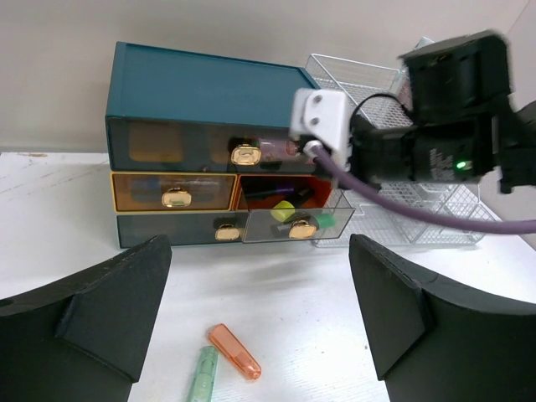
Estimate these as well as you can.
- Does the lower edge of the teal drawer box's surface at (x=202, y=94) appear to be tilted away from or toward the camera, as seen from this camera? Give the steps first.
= Normal (right, down, forward): x=0.23, y=-0.73, z=-0.64
Result: toward
